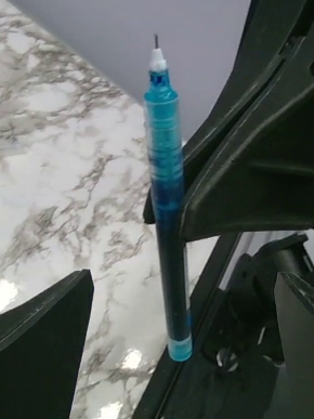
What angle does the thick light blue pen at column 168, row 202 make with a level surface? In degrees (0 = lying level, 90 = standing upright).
55°.
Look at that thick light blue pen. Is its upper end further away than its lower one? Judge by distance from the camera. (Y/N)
N
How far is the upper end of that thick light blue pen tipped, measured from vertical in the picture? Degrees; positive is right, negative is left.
-4
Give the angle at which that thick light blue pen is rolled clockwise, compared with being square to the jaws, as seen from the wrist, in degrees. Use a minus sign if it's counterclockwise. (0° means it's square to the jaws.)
0
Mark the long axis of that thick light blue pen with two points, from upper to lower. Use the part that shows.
column 157, row 36 and column 179, row 361
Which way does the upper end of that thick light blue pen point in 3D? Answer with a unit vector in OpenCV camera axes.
x=-0.07, y=-0.82, z=-0.57
